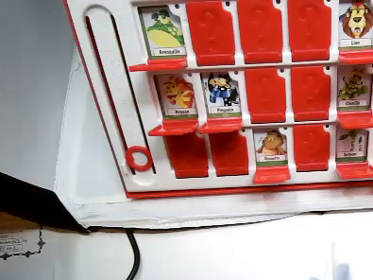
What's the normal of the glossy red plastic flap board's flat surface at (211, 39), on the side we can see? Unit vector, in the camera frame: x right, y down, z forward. (-0.24, 0.28, -0.93)
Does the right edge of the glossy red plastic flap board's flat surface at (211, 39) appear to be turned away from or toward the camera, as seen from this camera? Toward the camera
